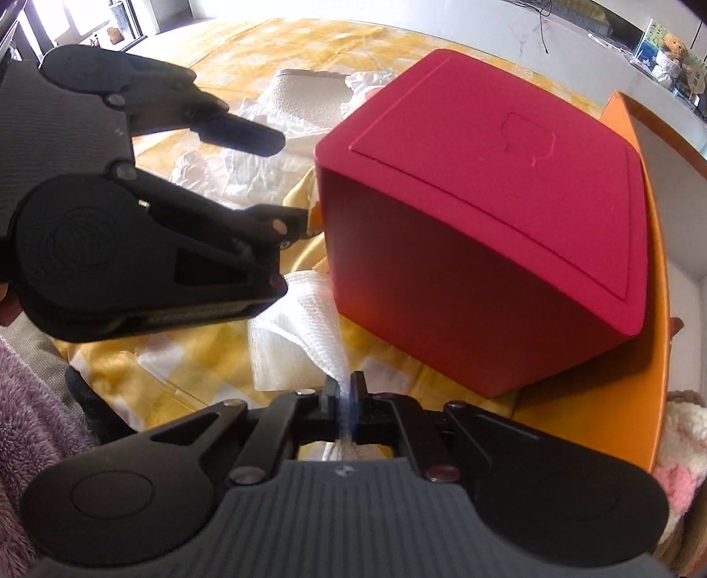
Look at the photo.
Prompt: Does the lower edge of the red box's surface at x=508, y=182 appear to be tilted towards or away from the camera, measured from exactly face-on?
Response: towards

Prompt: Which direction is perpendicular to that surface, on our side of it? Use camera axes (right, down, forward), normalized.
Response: [0.00, -0.39, -0.92]

